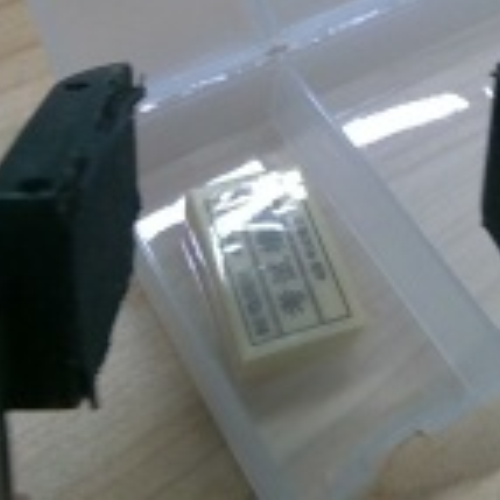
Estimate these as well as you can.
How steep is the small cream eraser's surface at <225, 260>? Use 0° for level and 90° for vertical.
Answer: 3 degrees
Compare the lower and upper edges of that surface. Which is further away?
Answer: The upper edge
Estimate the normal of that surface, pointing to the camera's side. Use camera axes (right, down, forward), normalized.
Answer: x=0.10, y=-0.45, z=-0.89
